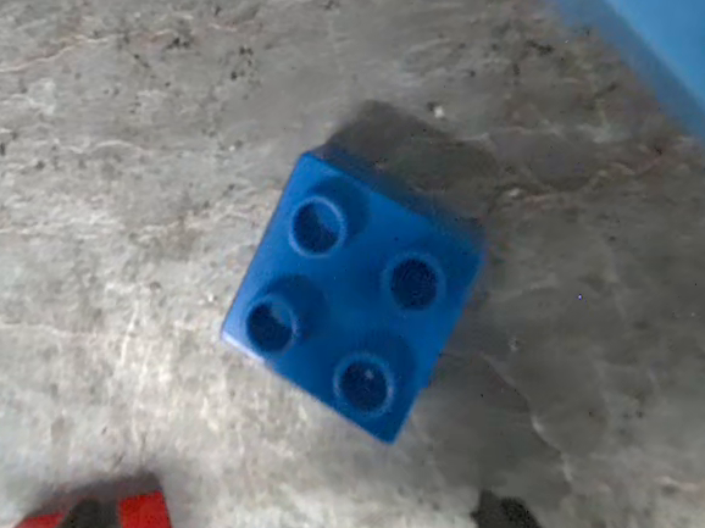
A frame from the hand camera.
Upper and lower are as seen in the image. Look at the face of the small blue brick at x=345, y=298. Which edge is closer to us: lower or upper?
upper

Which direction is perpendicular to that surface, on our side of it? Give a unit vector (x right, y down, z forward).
x=-0.16, y=0.15, z=-0.98

